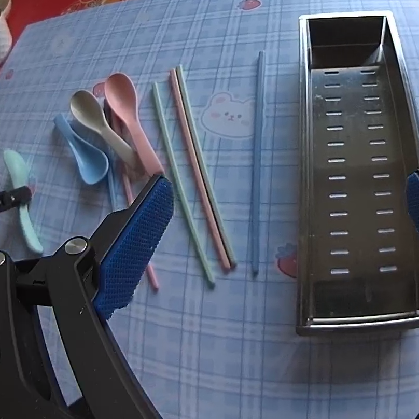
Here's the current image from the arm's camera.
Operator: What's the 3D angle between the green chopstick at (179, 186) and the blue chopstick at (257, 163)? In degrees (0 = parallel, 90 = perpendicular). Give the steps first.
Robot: Ends: upper (153, 82); lower (213, 286)
Axis, lower to upper (right, down, forward): (-0.30, -0.89, 0.35)
Other ends: upper (262, 50); lower (254, 276)
Other axis, lower to upper: (0.09, -0.97, 0.22)
Result: 24 deg.
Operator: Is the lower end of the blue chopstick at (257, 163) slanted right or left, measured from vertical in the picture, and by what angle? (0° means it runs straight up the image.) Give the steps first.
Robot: Ends: lower (254, 276); upper (262, 50)
Result: 2 deg left.
